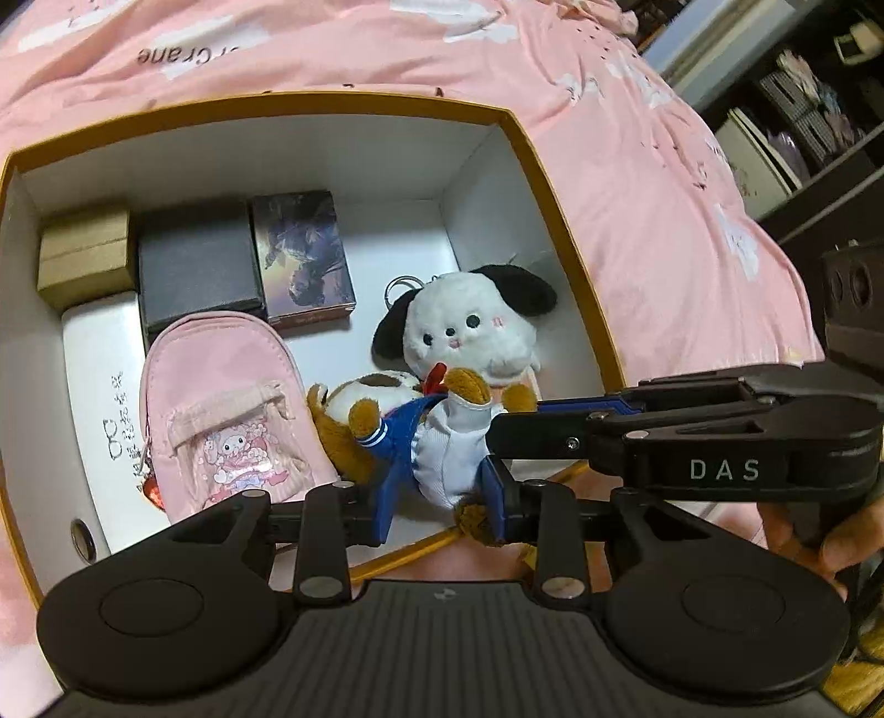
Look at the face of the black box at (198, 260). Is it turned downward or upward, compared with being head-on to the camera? up
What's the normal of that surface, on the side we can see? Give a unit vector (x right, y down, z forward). [0.43, -0.28, -0.86]
